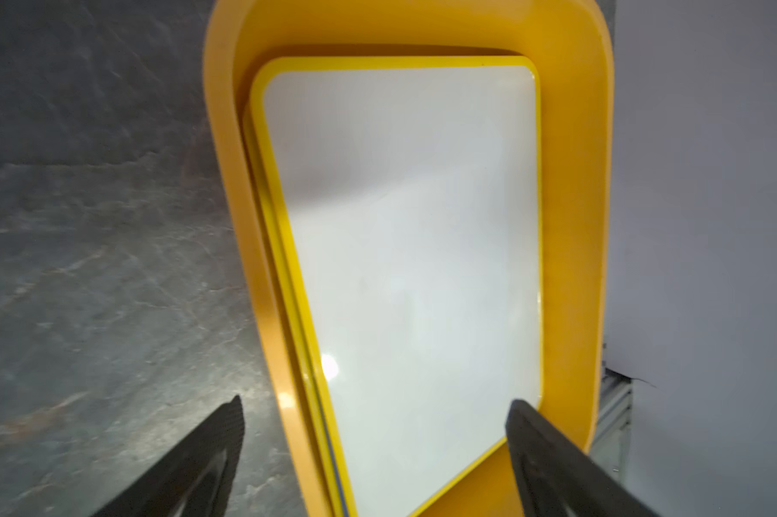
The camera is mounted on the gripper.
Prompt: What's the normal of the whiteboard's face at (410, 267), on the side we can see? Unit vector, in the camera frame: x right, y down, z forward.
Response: x=0.51, y=0.19, z=-0.84

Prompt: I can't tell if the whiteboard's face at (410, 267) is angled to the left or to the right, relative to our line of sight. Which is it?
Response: right

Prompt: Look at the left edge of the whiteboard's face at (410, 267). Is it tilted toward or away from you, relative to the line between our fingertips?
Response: toward

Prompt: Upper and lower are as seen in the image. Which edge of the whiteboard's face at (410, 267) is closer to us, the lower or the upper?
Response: upper

